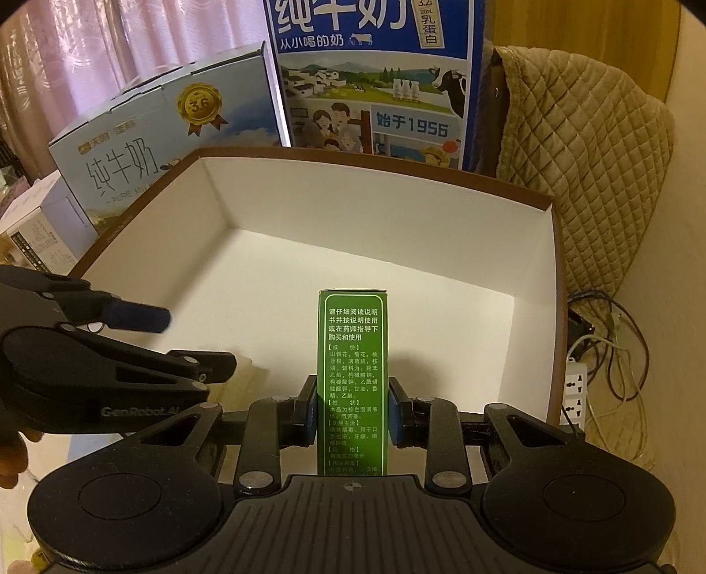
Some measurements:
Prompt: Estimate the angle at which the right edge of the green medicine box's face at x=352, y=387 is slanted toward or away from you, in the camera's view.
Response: away from me by 3°

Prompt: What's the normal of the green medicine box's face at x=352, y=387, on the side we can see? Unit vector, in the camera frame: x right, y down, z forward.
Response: (0.05, -0.28, -0.96)

